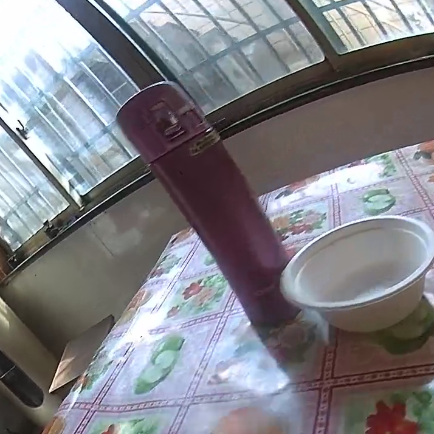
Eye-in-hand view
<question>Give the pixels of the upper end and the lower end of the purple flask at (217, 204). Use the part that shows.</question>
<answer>(142, 89) and (279, 328)</answer>
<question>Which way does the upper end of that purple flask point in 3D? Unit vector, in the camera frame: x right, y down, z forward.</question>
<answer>x=-0.45, y=-0.85, z=-0.27</answer>
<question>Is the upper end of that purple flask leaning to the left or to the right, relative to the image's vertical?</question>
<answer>left</answer>
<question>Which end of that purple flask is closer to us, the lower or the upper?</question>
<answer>upper</answer>
